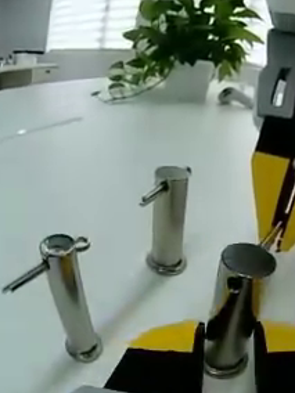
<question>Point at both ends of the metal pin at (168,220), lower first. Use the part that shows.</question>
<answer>(165,274) and (172,166)</answer>
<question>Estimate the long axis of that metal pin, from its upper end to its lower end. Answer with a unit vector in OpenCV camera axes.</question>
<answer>[-0.03, 0.87, 0.49]</answer>
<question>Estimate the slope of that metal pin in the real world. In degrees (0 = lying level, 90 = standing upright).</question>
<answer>87°</answer>
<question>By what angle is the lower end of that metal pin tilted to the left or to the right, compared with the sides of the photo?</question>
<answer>to the left by 4°</answer>
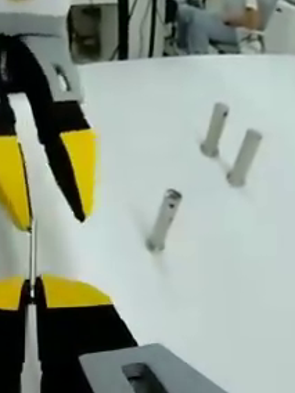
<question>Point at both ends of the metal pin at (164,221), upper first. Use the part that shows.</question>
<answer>(175,190) and (152,251)</answer>
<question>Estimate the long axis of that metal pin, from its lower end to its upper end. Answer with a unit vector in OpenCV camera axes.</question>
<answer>[0.17, -0.67, -0.72]</answer>
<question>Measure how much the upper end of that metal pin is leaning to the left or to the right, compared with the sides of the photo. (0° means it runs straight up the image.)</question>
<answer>to the right by 21°</answer>
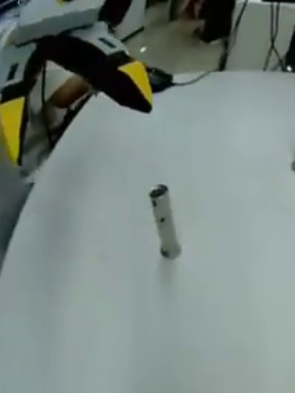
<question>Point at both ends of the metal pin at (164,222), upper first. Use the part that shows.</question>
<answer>(157,185) and (173,258)</answer>
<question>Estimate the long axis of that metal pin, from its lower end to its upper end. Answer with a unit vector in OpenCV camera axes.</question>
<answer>[-0.21, -0.74, -0.64]</answer>
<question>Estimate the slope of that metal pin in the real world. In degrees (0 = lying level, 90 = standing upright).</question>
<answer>89°</answer>
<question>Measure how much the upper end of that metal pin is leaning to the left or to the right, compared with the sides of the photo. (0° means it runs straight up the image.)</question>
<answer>to the left by 12°</answer>
